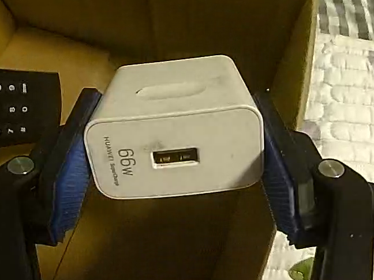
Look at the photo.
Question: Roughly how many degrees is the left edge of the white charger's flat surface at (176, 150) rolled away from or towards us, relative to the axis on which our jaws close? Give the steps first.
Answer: Normal (right, down, forward): x=0.02, y=0.47, z=-0.88
Line between the fingertips: x=1.00, y=0.00, z=0.03
Result: away from us by 1 deg

